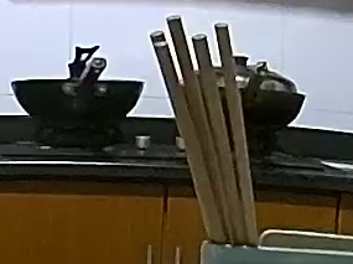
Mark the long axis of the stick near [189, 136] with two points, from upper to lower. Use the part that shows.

[157, 31] and [218, 242]

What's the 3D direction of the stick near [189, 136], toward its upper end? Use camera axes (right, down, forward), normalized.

[-0.25, -0.89, -0.39]

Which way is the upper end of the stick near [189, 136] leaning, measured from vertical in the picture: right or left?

left

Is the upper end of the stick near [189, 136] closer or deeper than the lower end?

closer

